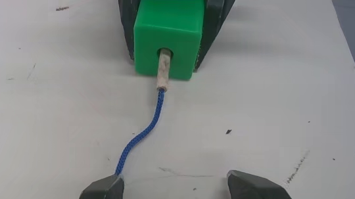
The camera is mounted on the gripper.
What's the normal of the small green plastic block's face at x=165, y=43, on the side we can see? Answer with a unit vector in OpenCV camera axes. (-0.06, 0.75, -0.66)
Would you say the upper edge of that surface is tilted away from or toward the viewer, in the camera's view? toward
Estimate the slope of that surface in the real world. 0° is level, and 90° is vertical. 88°
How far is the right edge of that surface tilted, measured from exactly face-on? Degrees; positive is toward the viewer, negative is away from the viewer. 6
